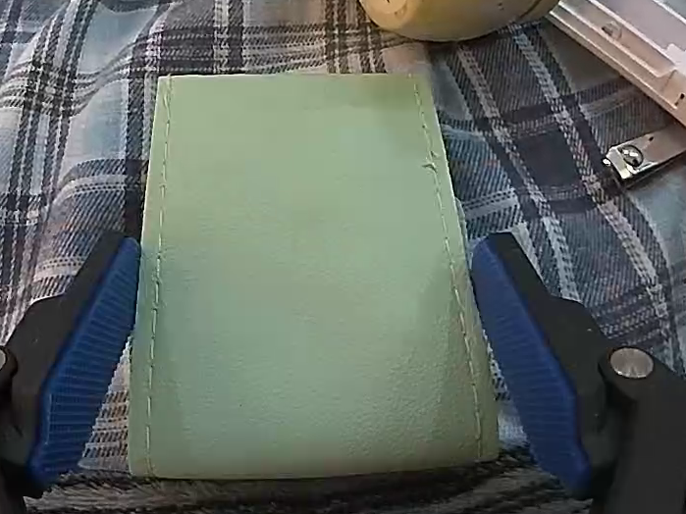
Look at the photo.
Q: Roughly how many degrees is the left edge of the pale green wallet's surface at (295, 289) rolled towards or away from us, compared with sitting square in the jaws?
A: 2 degrees towards us
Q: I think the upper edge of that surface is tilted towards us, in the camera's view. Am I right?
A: nope
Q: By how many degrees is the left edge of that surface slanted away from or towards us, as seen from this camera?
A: 2 degrees towards us
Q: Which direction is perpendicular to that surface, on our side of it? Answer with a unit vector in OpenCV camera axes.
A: x=0.10, y=-0.41, z=-0.91
